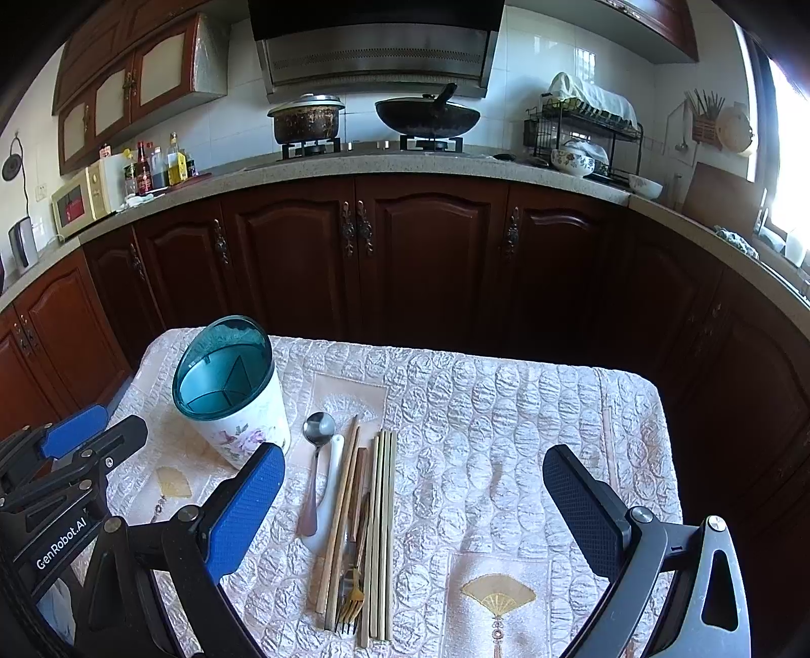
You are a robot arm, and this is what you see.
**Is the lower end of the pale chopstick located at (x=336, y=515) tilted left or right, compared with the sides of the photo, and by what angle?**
left by 10°

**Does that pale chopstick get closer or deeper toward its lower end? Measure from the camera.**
closer

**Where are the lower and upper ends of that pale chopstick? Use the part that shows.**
(x=320, y=613) and (x=356, y=415)

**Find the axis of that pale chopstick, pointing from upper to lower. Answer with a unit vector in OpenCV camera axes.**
(-0.06, 0.54, -0.84)

